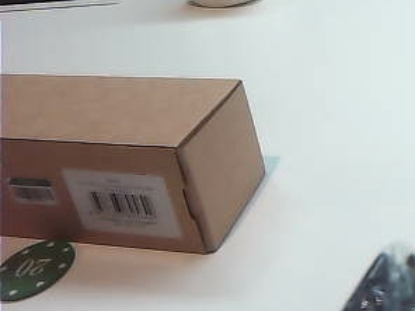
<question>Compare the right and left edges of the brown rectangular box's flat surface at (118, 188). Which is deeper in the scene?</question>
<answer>Left.</answer>
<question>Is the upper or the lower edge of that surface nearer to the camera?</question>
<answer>Upper.</answer>
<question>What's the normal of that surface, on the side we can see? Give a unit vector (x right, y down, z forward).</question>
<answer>(-0.48, 0.55, -0.68)</answer>
